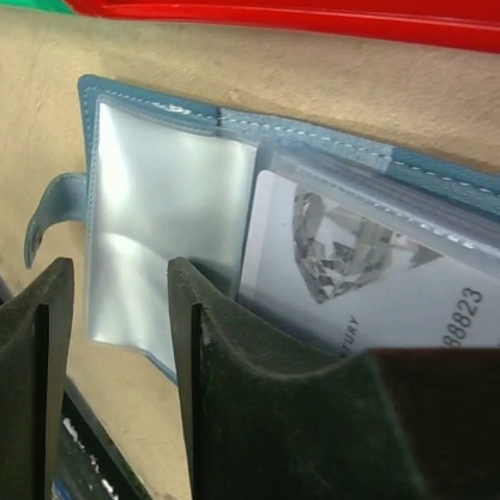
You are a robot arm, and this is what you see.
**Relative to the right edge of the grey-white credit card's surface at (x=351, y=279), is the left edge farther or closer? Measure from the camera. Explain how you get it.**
Normal (right, down, forward): x=-0.64, y=0.30, z=-0.71
Result: Farther

